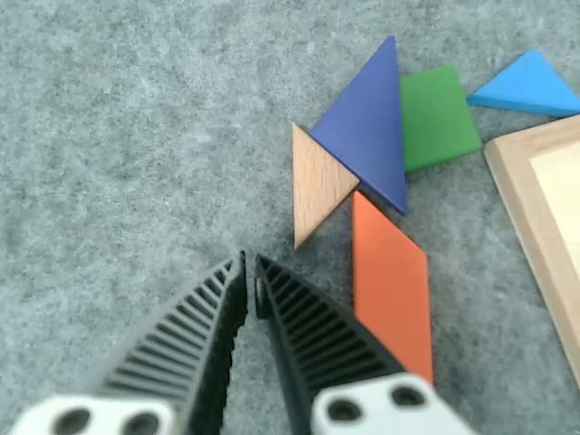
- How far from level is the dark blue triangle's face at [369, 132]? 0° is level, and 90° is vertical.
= 13°
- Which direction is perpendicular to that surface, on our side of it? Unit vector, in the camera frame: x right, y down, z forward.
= x=-0.10, y=-0.02, z=-0.99
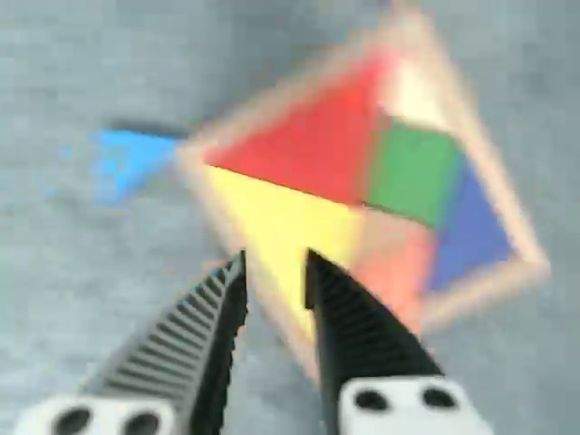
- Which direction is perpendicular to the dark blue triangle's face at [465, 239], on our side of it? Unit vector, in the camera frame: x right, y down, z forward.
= x=0.04, y=0.26, z=-0.97
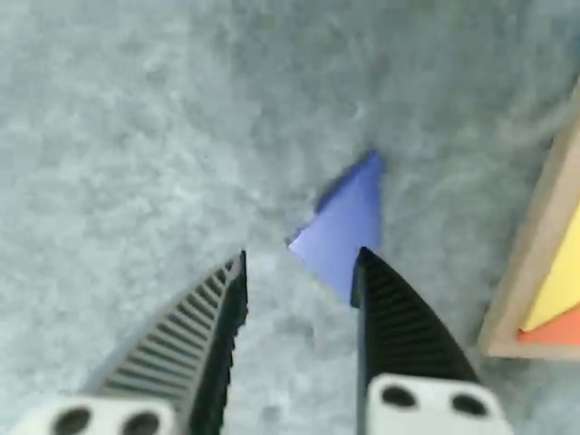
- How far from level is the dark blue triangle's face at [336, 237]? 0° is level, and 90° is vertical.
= 5°
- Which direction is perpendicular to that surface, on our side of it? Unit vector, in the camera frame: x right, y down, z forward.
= x=-0.02, y=0.51, z=-0.86
